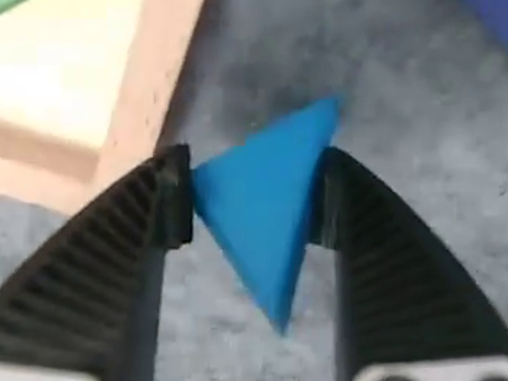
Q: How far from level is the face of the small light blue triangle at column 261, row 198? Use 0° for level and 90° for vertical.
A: 46°
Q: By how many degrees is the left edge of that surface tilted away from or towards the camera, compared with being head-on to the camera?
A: 6° away from the camera
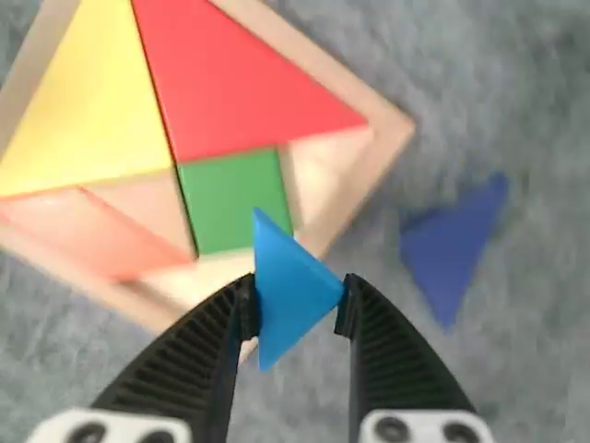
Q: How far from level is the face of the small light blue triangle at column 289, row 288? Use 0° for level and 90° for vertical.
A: 7°
